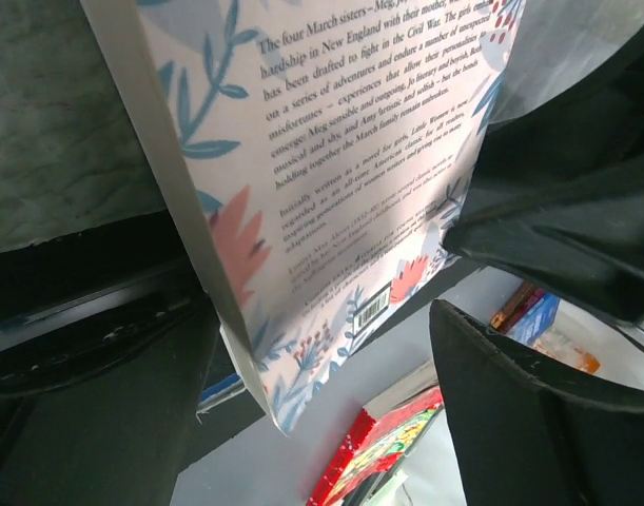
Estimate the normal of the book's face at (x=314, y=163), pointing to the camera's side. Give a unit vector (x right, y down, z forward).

(0.66, 0.52, -0.54)

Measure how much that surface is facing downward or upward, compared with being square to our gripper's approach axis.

upward by 5°

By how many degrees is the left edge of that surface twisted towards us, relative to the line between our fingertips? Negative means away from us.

44

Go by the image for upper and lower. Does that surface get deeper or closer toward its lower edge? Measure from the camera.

deeper

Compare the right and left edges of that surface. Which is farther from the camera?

the right edge

